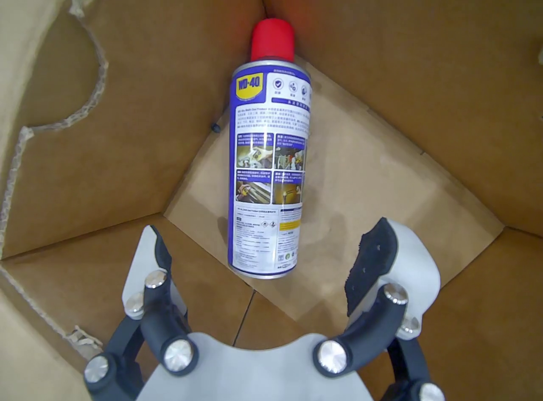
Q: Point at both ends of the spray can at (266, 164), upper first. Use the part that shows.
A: (273, 18) and (260, 278)
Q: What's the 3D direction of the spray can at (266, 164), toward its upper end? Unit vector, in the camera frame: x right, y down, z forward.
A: [0.06, -0.99, -0.13]
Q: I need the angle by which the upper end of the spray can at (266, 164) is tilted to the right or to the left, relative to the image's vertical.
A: To the right by 3 deg.
